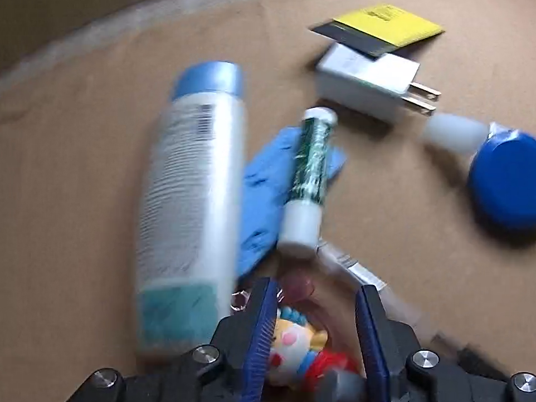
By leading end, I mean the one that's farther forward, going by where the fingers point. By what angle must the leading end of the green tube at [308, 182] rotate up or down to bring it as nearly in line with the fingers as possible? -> turn it 50° down
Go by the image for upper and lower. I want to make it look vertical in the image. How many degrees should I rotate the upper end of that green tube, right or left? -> turn it 10° left
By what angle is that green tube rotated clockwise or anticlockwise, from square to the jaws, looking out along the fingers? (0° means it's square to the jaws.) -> 11° clockwise
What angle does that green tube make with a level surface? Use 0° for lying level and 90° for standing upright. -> 1°
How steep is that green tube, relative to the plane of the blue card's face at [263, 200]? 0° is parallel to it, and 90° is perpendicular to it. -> 5°
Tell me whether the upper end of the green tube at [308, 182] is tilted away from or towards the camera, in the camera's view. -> away from the camera
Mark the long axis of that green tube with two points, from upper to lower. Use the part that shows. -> [321, 107] and [295, 258]
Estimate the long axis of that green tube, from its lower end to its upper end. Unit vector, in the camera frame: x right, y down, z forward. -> x=0.20, y=-0.90, z=0.40
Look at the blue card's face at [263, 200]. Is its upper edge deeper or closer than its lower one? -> deeper
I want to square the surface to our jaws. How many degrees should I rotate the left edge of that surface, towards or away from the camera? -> turn it 1° towards the camera
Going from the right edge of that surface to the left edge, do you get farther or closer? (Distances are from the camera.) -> farther
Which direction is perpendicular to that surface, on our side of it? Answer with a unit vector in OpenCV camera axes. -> x=-0.13, y=-0.50, z=-0.86
